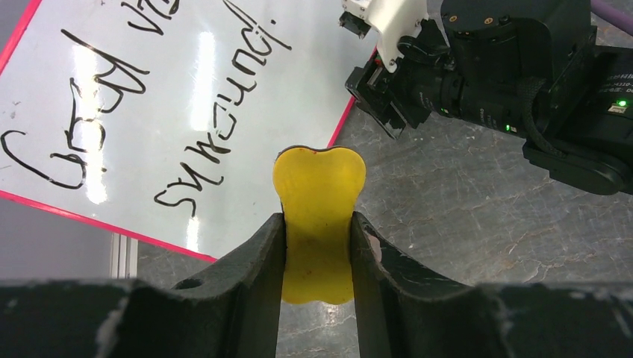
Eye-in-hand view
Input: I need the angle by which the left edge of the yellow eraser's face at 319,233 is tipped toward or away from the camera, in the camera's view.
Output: 2 degrees toward the camera
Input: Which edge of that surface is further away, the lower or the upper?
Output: the lower edge
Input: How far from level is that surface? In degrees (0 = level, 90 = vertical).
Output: 26 degrees
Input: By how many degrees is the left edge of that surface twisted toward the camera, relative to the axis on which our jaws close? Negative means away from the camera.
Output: 2
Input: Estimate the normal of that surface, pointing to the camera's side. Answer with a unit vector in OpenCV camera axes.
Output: [0.02, 0.26, -0.97]
